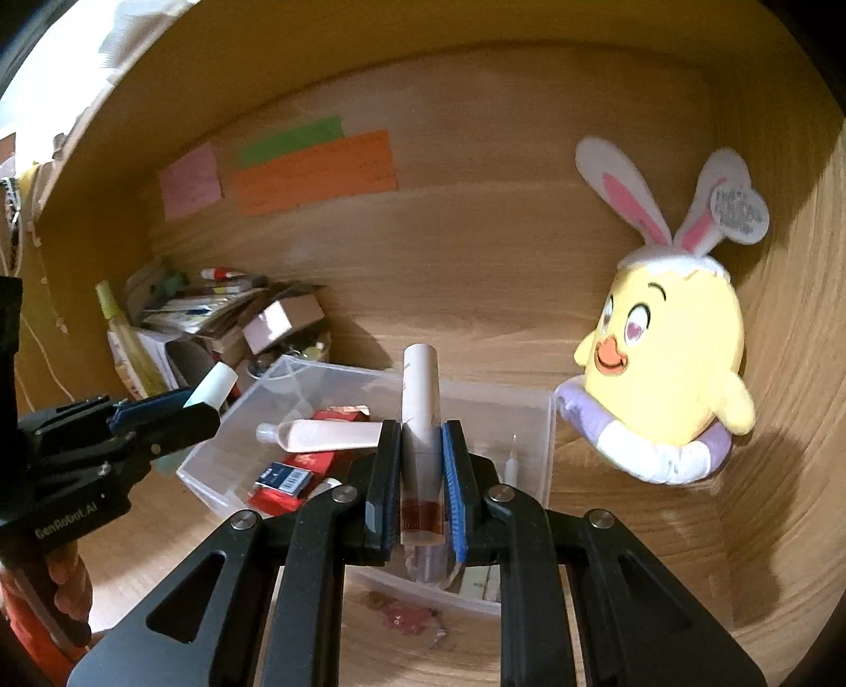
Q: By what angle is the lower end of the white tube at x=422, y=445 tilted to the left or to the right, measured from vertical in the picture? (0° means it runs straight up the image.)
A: 2° right
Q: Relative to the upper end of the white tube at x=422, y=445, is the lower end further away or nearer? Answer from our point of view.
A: nearer
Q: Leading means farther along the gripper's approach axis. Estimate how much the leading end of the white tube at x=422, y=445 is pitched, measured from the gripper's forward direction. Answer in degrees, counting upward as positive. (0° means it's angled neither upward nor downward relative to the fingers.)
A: 38
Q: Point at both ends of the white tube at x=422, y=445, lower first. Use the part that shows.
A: x=424, y=545 and x=419, y=343
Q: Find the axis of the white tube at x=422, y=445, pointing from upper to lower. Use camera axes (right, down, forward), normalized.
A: [0.03, 0.78, -0.63]
